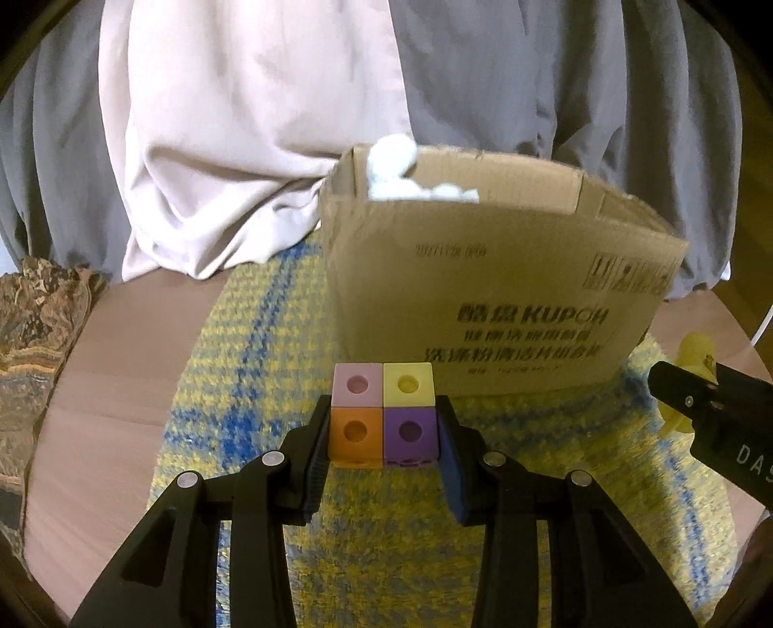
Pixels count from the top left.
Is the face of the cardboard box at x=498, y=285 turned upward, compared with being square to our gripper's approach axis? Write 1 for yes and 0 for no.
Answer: 0
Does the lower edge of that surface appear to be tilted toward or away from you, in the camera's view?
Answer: Away from me
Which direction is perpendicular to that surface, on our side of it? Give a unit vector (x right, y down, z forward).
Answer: (-0.01, 0.67, -0.74)
